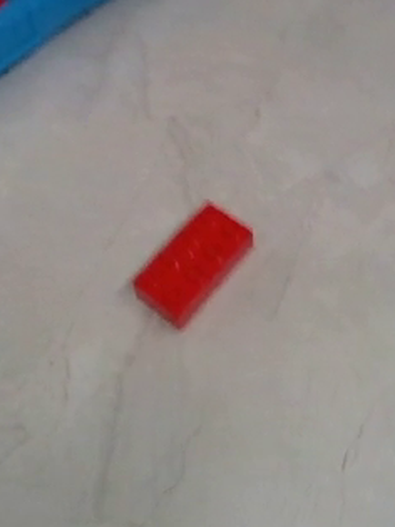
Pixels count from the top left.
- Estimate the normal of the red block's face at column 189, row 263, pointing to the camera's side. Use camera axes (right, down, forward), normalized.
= (-0.03, -0.45, -0.89)
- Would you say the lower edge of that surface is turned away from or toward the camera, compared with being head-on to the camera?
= toward the camera
